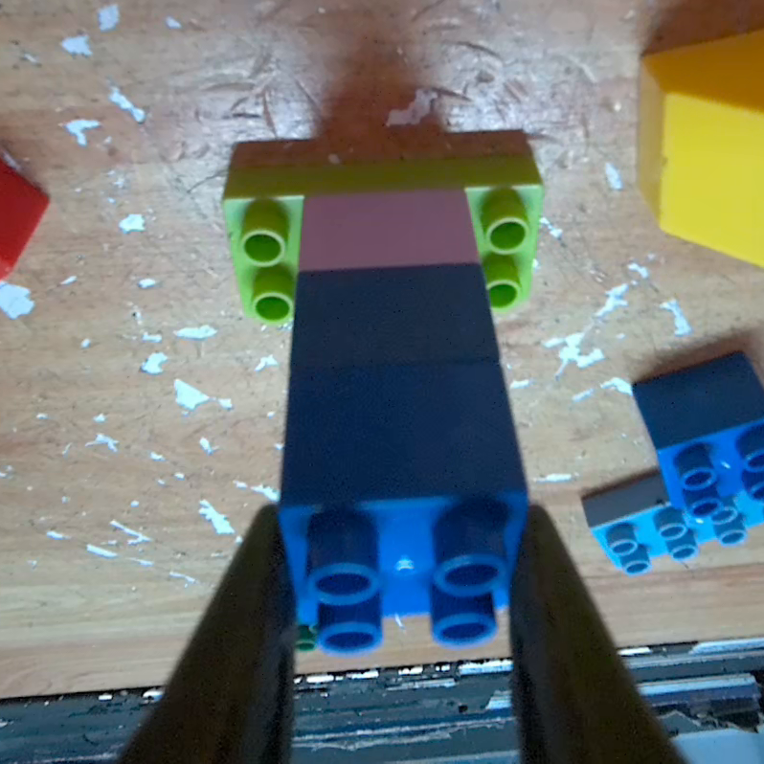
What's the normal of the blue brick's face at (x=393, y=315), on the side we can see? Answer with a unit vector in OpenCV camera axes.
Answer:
[-0.02, -0.60, -0.80]
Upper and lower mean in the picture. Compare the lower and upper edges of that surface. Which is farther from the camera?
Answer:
Upper.
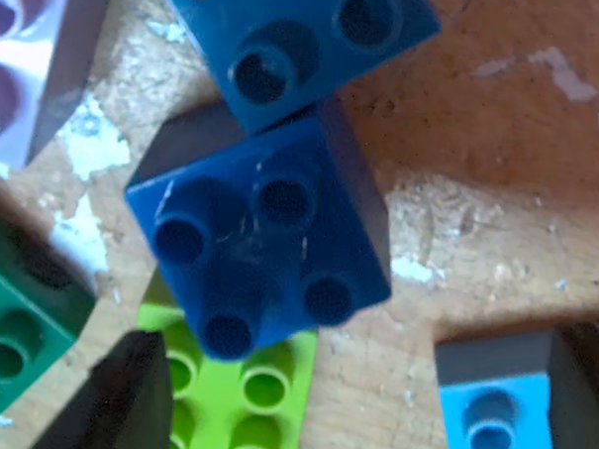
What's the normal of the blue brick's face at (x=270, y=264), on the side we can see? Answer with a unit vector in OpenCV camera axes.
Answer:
[-0.22, 0.45, -0.86]
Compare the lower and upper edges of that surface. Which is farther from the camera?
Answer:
Lower.
